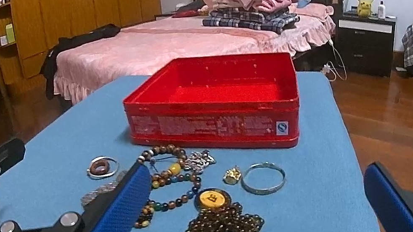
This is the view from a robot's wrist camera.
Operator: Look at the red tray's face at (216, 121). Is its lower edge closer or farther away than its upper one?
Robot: Farther away.
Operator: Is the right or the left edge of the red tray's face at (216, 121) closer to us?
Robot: Right.
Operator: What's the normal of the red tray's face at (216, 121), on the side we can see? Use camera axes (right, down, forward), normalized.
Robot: x=-0.24, y=0.45, z=-0.86
